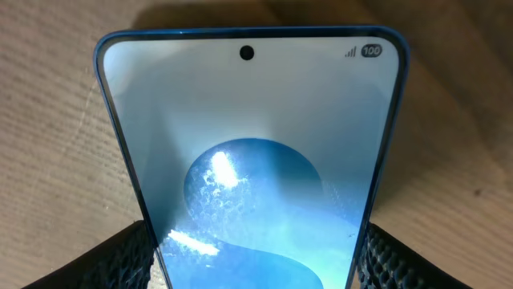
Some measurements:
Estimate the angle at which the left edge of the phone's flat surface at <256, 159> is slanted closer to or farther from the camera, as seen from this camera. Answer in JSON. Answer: {"direction": "farther", "degrees": 2}
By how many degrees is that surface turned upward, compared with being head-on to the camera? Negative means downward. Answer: -29
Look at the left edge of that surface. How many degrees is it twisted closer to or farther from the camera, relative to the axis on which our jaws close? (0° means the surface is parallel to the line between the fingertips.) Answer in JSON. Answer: {"direction": "farther", "degrees": 1}
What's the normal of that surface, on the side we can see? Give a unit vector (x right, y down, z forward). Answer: [-0.03, 0.43, -0.90]
